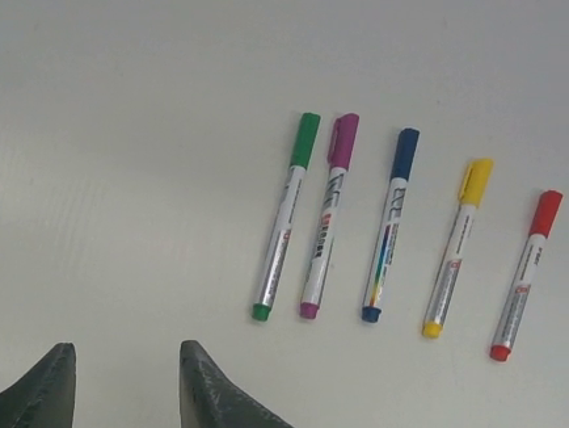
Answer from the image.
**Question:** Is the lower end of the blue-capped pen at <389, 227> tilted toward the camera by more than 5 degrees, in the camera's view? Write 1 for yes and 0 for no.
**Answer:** 1

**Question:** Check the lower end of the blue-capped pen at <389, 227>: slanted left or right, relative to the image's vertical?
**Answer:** Left.

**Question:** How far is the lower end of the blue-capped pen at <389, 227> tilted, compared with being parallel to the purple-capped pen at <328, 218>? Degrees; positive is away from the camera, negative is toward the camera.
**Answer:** 0

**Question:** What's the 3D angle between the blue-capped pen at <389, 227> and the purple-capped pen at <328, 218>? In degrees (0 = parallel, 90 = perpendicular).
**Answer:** 2 degrees.

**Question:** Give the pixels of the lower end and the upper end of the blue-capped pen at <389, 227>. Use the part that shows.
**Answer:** <369, 322> and <409, 128>

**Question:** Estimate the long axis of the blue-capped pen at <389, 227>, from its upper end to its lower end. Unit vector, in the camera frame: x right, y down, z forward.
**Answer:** x=-0.23, y=0.89, z=-0.40

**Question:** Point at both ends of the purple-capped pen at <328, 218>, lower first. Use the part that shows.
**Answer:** <308, 318> and <348, 113>

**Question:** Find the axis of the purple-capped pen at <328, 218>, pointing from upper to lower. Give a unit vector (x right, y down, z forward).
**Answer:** x=-0.18, y=0.90, z=-0.40

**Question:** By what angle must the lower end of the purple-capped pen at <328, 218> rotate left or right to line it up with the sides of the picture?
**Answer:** Turn it right by 11 degrees.

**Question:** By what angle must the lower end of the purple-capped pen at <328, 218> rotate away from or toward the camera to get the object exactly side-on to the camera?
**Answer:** Turn it away from the camera by 25 degrees.

